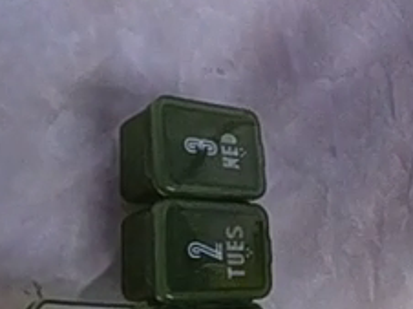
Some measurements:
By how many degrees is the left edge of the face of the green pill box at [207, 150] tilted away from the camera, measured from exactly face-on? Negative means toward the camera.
-39

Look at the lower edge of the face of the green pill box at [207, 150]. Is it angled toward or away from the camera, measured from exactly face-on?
Toward the camera.

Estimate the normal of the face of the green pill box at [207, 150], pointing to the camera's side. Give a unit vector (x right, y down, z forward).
[0.60, -0.26, -0.75]

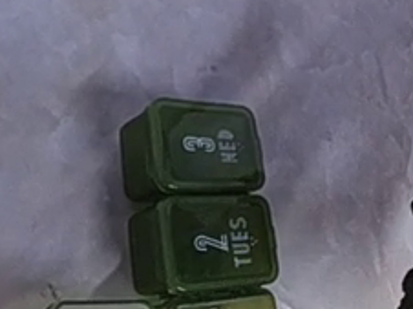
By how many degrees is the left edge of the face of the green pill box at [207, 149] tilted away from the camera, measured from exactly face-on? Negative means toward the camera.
-38

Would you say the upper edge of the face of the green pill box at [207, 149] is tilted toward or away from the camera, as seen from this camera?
Away from the camera.

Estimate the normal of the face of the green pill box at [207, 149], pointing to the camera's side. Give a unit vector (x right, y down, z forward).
[0.59, -0.28, -0.76]

